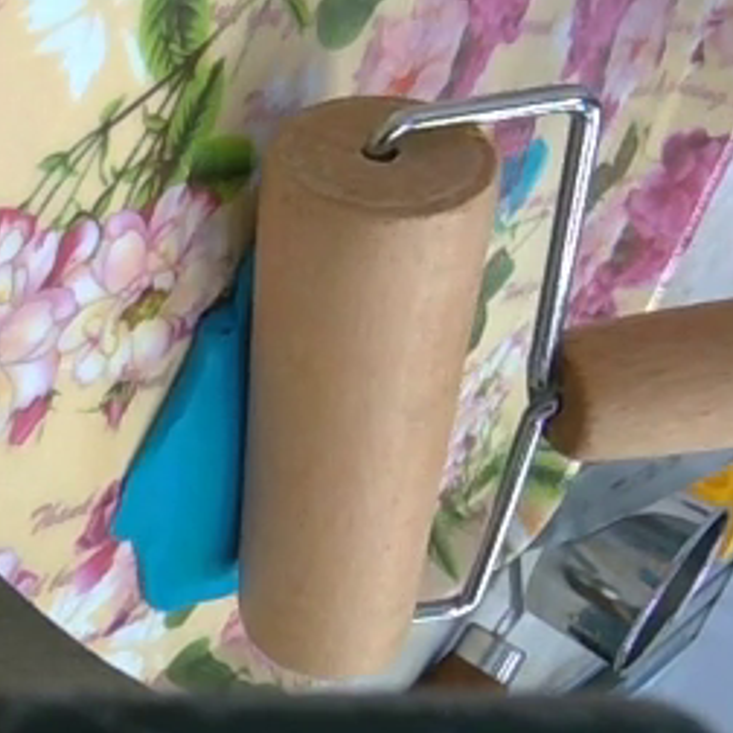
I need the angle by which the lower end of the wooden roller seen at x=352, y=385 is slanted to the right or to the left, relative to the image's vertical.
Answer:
8° to the left.
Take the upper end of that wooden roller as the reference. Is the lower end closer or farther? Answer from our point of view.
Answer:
Farther.
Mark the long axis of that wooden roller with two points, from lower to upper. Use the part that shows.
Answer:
x=313, y=674 and x=389, y=99
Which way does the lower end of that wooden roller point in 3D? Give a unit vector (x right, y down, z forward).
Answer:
(-0.11, 0.78, 0.62)
